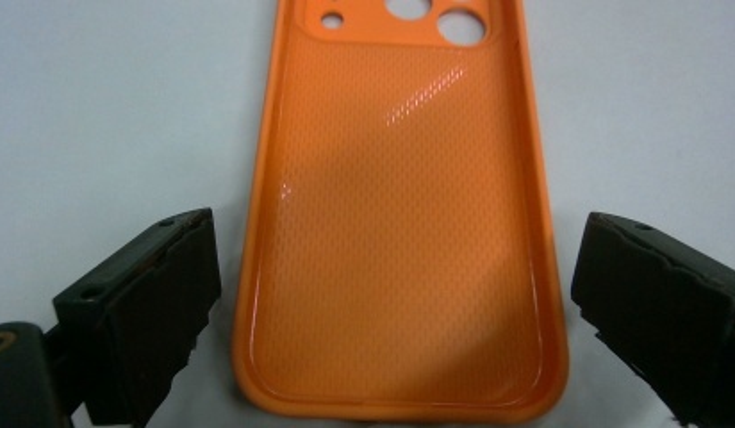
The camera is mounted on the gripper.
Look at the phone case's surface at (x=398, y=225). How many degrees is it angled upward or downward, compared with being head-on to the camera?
18° up
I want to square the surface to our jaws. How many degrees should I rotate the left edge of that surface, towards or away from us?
turn it 1° away from us
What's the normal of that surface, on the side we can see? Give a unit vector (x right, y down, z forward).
x=0.04, y=-0.34, z=-0.94
